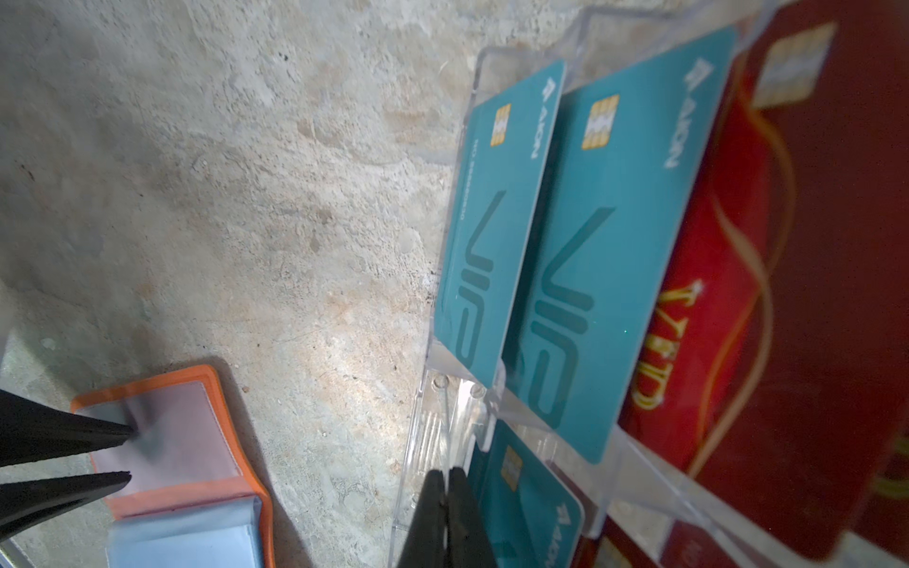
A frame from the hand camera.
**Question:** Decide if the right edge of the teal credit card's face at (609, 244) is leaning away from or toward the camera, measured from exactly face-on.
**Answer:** toward the camera

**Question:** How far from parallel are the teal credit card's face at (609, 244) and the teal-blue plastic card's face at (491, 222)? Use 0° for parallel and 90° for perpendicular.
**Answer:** 0°

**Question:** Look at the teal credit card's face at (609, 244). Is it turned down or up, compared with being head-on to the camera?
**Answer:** up

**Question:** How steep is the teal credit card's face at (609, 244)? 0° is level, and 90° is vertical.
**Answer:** 58°

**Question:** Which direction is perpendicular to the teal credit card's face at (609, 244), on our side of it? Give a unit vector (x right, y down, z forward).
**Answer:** x=-0.87, y=-0.10, z=-0.48

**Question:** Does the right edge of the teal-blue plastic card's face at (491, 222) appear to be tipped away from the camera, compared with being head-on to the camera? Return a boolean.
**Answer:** false

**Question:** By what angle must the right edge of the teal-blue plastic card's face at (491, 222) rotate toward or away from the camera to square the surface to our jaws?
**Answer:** turn it 64° away from the camera

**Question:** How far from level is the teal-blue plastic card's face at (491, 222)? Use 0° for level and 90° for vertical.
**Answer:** 58°

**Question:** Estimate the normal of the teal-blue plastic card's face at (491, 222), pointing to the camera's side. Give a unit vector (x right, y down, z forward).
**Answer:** x=-0.87, y=-0.10, z=-0.48

